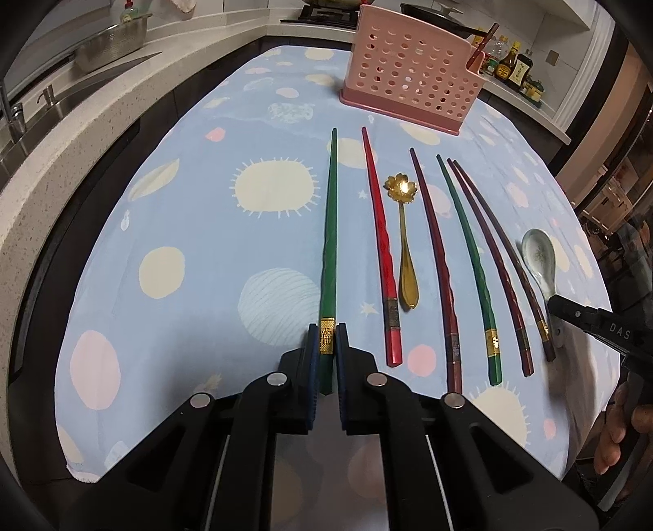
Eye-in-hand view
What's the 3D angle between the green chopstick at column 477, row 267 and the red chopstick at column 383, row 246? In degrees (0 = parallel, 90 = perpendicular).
3°
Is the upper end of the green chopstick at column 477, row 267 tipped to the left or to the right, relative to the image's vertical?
to the left
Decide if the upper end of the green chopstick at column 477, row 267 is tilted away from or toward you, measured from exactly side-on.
away from me
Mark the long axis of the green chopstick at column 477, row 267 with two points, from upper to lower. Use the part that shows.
column 437, row 154 and column 496, row 385
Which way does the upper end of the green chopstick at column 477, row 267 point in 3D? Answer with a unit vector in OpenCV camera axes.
(0.06, -0.85, 0.52)
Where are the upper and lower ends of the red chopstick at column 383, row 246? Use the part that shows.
column 363, row 127 and column 394, row 367
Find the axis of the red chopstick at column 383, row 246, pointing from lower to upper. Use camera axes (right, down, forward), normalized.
(0.02, -0.86, 0.50)
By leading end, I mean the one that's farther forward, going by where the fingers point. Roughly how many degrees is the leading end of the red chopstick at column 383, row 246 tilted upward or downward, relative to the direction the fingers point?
upward by 44°
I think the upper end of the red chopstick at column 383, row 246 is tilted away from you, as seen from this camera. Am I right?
yes
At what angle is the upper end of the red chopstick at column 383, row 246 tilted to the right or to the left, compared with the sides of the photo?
to the left by 7°
